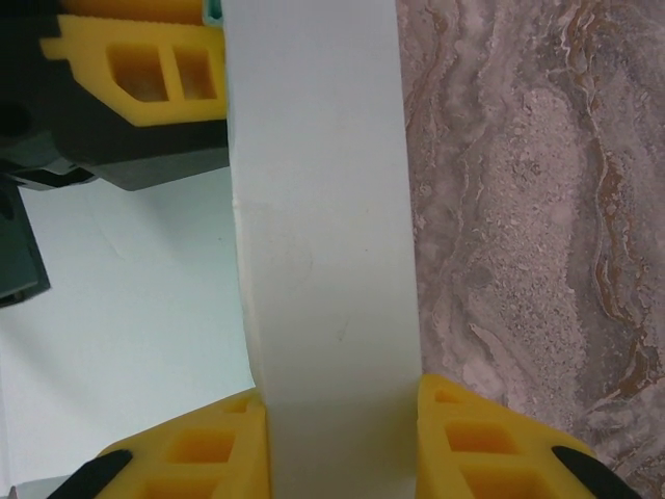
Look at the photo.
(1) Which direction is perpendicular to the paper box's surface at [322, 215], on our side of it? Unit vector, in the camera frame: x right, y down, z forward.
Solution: (0.19, 0.01, -0.98)
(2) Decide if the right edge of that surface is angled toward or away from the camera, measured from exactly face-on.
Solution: Away from the camera.
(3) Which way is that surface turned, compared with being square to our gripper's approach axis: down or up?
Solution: Up.
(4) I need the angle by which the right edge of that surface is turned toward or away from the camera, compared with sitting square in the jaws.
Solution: Away from the camera by 11 degrees.
